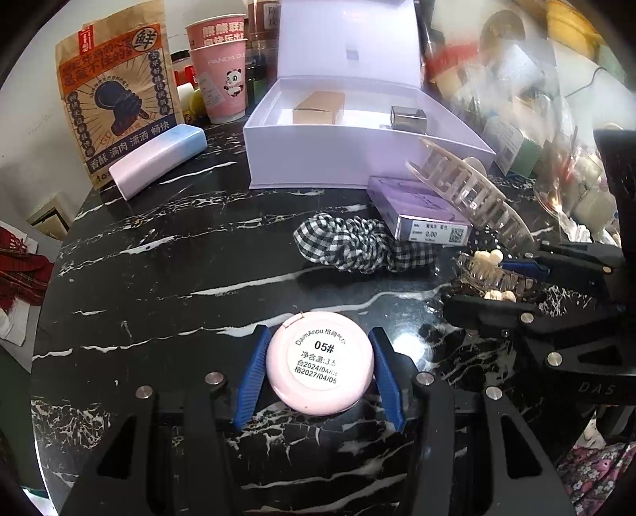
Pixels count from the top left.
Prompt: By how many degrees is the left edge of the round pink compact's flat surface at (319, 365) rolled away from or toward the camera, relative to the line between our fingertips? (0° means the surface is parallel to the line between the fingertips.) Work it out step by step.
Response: Normal (right, down, forward): (0.05, -0.60, -0.80)
Line between the fingertips: (1.00, 0.01, 0.02)
Result: 2° toward

